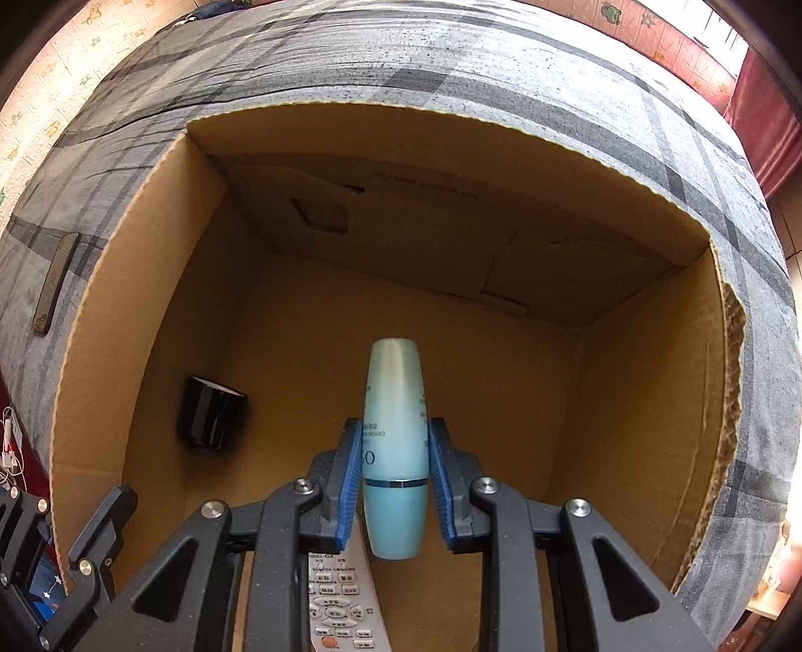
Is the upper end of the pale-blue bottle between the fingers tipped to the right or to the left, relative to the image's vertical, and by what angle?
0 degrees

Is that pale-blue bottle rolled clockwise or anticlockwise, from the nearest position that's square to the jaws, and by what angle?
anticlockwise by 1 degree

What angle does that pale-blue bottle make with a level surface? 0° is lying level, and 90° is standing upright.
5 degrees

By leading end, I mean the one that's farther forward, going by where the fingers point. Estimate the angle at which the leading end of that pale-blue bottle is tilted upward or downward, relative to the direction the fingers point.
up by 57 degrees

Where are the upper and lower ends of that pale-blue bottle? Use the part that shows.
<395, 337> and <396, 560>

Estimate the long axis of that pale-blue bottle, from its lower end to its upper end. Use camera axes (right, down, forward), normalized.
x=-0.01, y=-0.93, z=0.38

